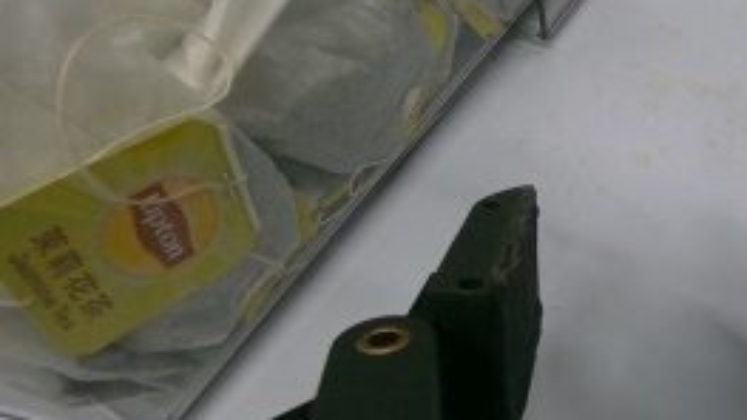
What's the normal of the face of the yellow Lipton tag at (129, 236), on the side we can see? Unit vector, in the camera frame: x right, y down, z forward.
(0.68, 0.38, -0.63)
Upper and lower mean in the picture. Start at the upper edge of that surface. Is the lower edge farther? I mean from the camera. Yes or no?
yes
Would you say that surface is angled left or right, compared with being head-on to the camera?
right
